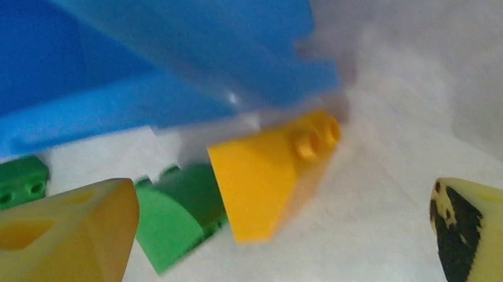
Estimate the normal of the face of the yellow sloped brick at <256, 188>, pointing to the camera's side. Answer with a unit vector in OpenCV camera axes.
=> x=-0.51, y=0.24, z=-0.82
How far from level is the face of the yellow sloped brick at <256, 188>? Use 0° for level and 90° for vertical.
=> 2°.
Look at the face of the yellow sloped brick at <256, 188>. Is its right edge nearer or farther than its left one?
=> Nearer.
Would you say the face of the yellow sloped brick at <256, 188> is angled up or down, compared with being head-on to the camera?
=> Down.
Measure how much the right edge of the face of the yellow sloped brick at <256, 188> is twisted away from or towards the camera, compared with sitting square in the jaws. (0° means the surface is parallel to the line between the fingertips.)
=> 26° towards.
